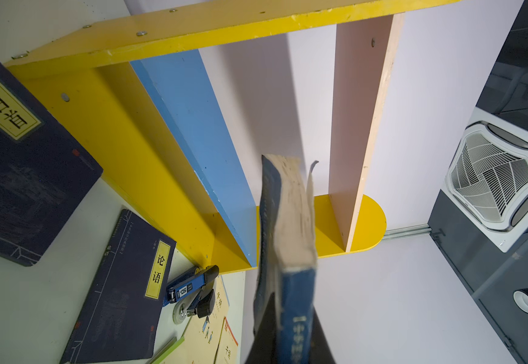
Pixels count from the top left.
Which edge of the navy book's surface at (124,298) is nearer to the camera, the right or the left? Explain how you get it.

Normal (right, down, forward): [0.97, -0.17, -0.17]
Result: left

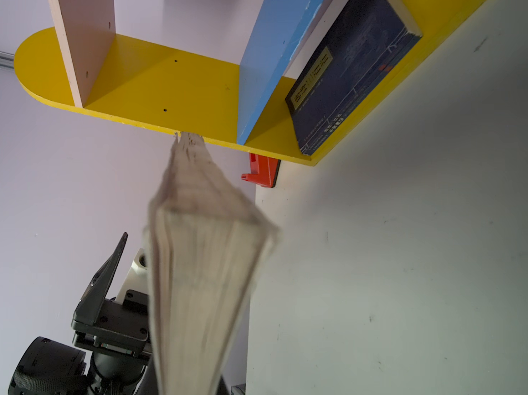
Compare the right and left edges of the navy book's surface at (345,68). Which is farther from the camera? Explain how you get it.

Normal (right, down, forward): [-0.89, -0.10, -0.45]
Result: left

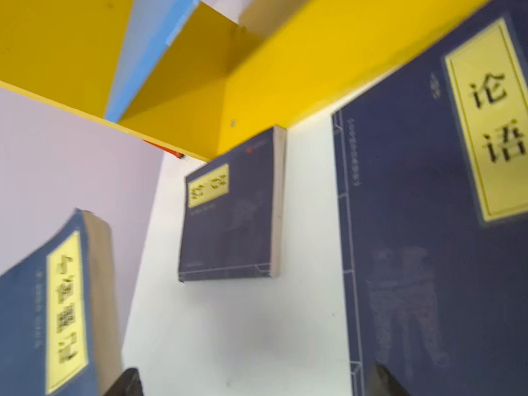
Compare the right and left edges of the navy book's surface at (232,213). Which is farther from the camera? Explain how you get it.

Normal (right, down, forward): [-0.80, -0.19, -0.57]
Result: left

